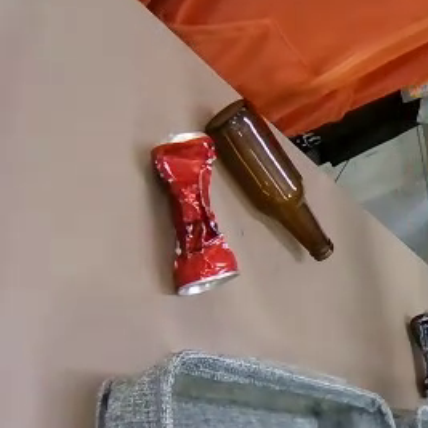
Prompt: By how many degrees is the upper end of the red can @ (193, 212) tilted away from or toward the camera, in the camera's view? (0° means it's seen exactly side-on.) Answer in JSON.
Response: {"direction": "away", "degrees": 22}

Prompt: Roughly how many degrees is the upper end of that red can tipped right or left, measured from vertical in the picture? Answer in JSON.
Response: {"direction": "left", "degrees": 10}

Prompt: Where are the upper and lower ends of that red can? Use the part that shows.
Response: (182, 133) and (208, 291)

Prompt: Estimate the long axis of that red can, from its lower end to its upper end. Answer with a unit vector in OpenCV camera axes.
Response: [-0.19, -0.91, 0.36]

